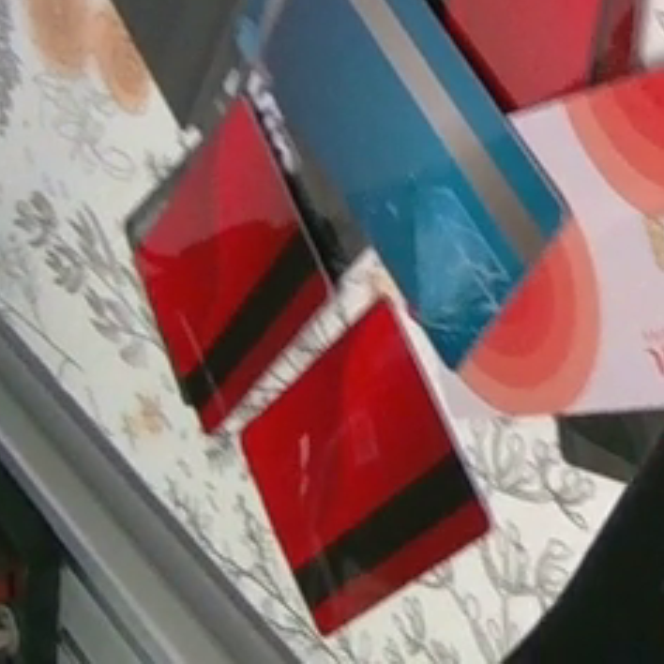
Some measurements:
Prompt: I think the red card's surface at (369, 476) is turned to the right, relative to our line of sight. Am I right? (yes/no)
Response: no

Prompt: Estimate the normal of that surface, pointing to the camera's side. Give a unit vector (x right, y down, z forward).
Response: [-0.83, 0.28, -0.48]

